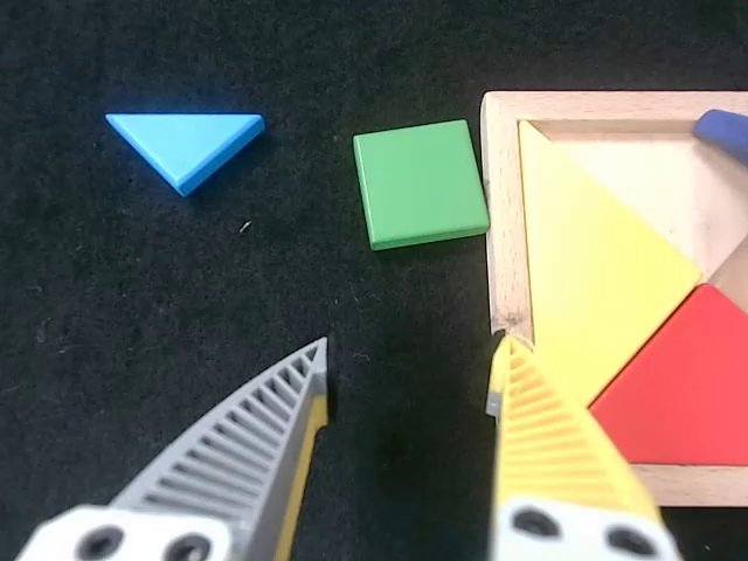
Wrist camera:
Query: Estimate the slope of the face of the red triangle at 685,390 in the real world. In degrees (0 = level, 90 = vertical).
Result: 2 degrees
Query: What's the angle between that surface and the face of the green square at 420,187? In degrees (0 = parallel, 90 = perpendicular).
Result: 2 degrees
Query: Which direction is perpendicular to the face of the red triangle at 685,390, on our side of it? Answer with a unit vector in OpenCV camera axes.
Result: x=0.04, y=-0.19, z=-0.98
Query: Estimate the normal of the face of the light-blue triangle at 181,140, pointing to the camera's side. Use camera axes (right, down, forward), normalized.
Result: x=0.03, y=-0.27, z=-0.96
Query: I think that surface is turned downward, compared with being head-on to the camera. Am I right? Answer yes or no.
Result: No
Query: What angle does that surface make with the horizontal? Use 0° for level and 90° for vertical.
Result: 3 degrees
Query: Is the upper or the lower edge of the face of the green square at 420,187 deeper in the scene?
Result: Upper
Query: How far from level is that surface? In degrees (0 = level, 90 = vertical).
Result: 1 degree
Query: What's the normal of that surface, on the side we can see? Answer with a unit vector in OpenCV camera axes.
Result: x=0.03, y=-0.22, z=-0.98
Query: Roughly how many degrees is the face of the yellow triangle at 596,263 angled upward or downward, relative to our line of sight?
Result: Up by 16 degrees
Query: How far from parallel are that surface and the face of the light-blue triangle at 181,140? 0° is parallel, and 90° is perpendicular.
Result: 3 degrees
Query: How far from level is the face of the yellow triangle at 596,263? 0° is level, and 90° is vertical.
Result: 1 degree
